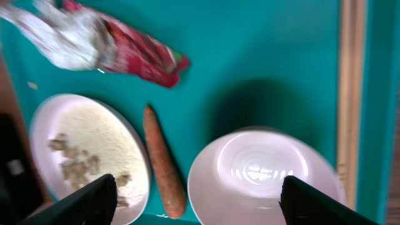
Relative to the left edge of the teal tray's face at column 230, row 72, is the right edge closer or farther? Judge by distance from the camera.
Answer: Closer.
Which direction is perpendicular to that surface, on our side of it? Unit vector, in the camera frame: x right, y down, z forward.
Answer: x=-0.30, y=0.24, z=-0.92
